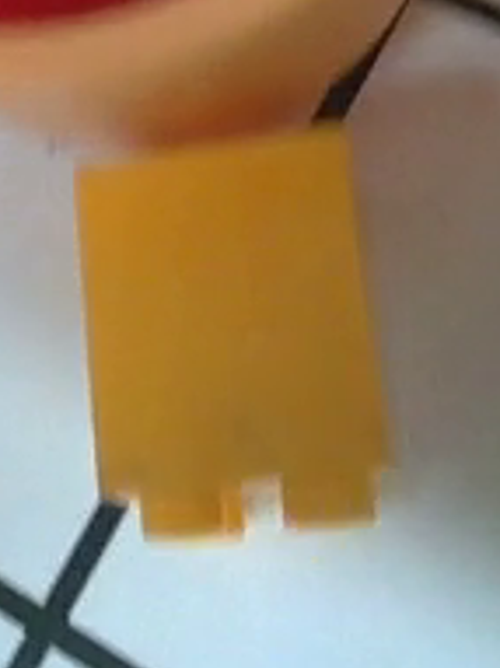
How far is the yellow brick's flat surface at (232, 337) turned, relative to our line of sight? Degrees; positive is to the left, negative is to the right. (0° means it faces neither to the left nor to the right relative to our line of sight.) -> 9
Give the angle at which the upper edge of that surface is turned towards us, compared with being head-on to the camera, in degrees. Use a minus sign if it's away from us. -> -9
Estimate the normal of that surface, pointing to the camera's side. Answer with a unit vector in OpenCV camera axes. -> (-0.15, -0.15, -0.98)
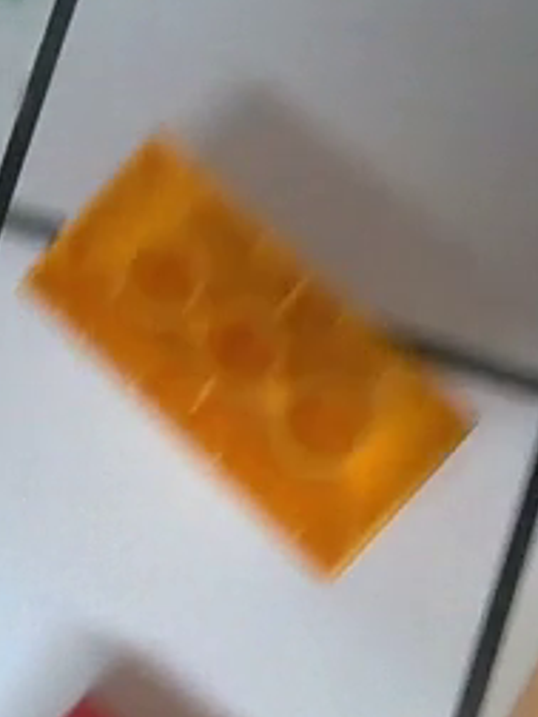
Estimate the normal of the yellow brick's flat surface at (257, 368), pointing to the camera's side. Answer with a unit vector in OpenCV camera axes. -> (-0.12, -0.03, -0.99)
